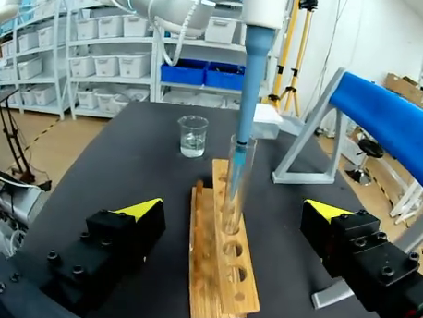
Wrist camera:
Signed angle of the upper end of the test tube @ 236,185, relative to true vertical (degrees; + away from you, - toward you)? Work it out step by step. Ends: upper 244,136; lower 228,234
Axis, lower to upper (right, down, forward): [0.04, -0.79, -0.61]
Up: [0.09, -0.79, -0.60]
Result: -1
